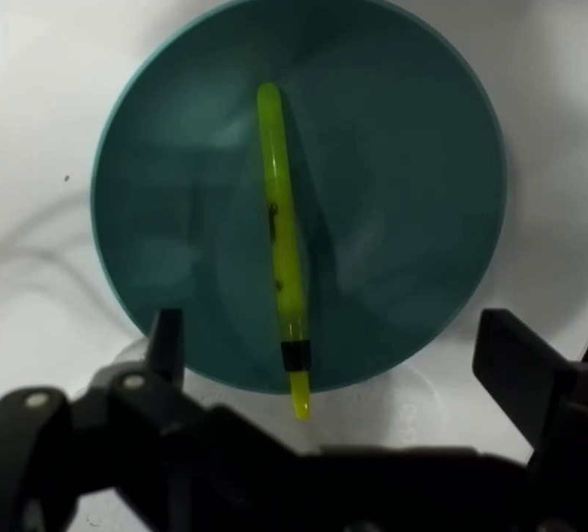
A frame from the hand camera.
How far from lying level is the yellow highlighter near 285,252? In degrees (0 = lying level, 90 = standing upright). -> 15°.
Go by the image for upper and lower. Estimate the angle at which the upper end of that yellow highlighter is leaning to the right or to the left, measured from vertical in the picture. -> 6° left.
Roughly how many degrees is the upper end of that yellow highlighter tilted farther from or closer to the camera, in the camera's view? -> 5° closer.
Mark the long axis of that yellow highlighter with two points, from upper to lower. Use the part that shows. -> 267,82 and 303,419
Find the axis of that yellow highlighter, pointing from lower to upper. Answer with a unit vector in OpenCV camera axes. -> x=-0.10, y=-0.99, z=-0.11
